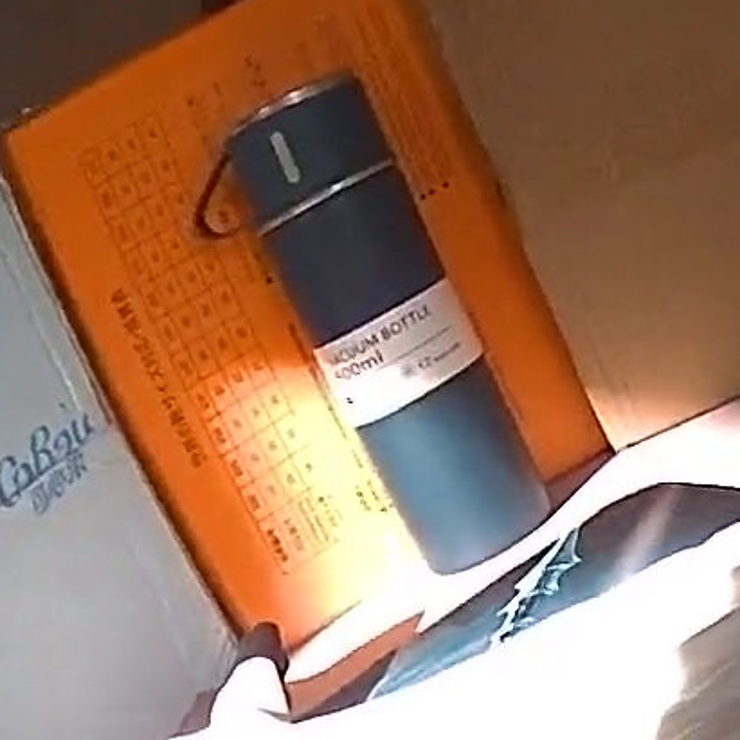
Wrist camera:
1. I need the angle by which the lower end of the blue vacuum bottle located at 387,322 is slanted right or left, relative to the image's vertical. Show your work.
Ends: lower 502,548; upper 282,95
Result: 26 degrees right
